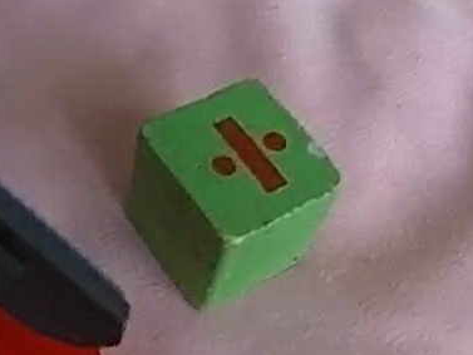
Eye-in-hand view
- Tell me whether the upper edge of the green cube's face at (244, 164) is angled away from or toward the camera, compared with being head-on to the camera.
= Away
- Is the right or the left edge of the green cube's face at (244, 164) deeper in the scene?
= Right
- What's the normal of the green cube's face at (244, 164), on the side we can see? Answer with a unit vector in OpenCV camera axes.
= x=0.19, y=-0.57, z=-0.80
